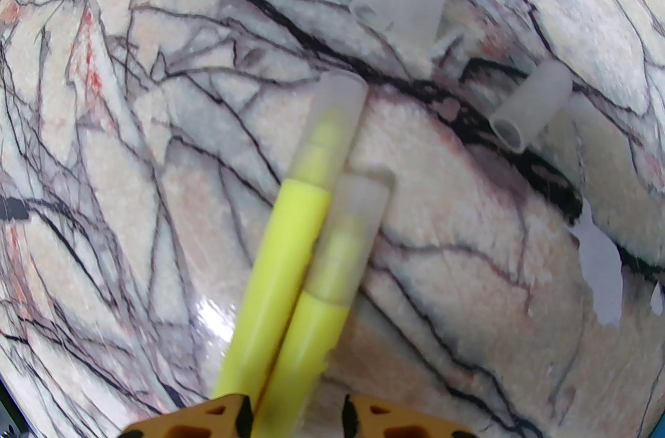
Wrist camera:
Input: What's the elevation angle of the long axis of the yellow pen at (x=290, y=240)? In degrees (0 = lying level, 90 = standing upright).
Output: 3 degrees
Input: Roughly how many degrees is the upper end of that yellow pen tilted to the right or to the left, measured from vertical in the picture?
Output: To the right by 19 degrees
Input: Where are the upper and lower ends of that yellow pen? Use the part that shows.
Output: (x=348, y=72) and (x=232, y=405)
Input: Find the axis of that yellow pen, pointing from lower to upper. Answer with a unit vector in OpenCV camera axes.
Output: [0.32, -0.94, 0.08]
